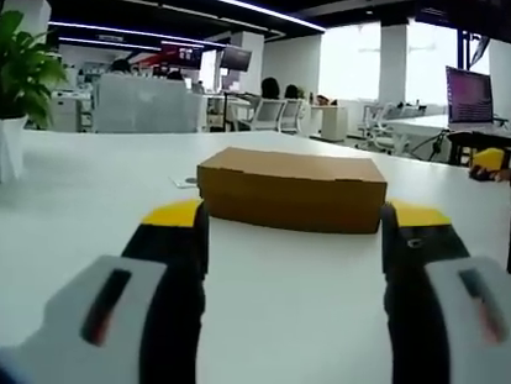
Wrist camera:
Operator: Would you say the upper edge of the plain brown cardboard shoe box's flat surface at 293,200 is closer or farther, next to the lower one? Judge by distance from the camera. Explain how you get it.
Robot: Normal (right, down, forward): x=-0.26, y=0.41, z=-0.87
Result: Closer.
